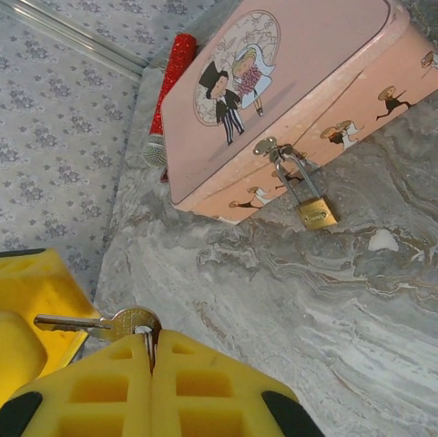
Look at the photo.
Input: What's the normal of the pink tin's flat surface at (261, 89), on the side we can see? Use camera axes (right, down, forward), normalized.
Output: x=-0.73, y=-0.25, z=-0.64
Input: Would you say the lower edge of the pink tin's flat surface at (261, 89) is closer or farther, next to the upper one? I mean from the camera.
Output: Closer.
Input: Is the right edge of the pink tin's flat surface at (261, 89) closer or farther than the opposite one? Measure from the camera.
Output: Closer.
